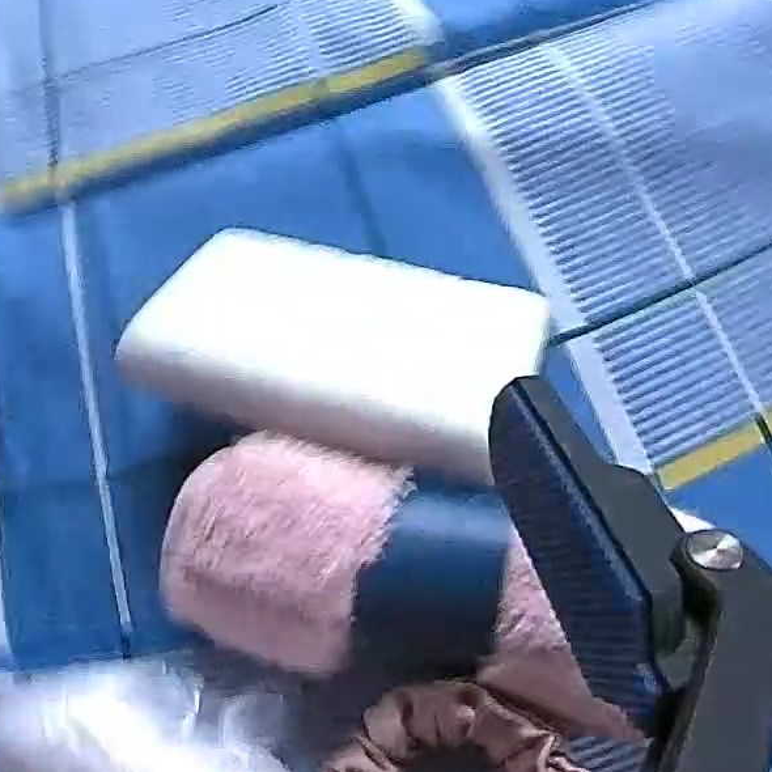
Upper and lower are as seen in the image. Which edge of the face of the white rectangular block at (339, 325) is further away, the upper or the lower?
Upper.
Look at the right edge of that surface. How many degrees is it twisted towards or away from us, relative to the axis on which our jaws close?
5 deg towards.
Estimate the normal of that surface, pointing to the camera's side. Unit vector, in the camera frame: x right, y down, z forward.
[0.03, -0.73, -0.69]
